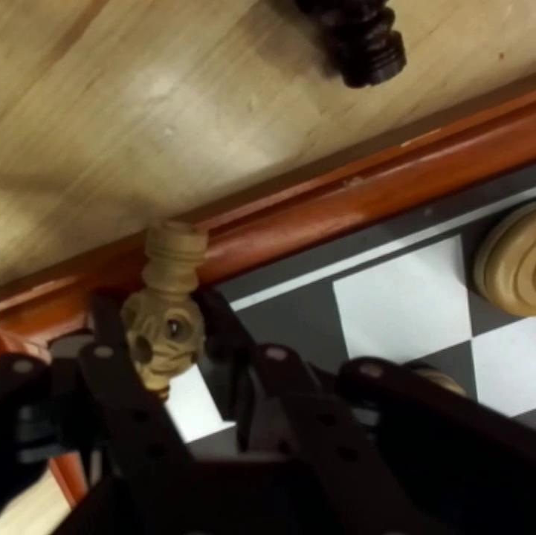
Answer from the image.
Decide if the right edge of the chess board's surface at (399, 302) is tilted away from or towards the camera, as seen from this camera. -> away from the camera
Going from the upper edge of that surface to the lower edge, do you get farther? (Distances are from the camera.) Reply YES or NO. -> YES
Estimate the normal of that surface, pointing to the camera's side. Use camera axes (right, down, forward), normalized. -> [0.39, 0.34, -0.85]
